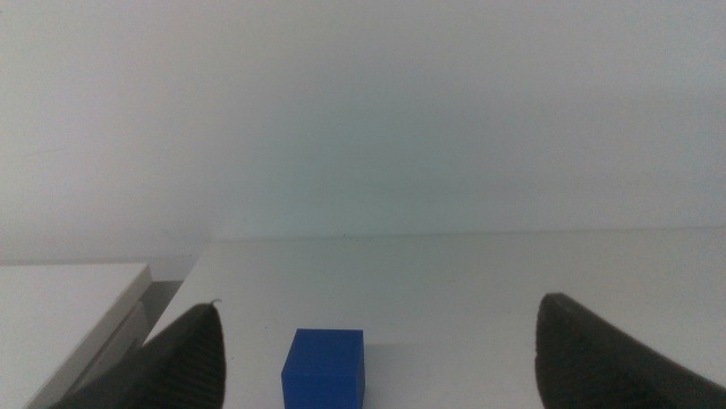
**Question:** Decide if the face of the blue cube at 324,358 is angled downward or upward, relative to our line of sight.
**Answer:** upward

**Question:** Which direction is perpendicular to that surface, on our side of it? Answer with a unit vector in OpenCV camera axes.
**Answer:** x=-0.04, y=-0.92, z=-0.38

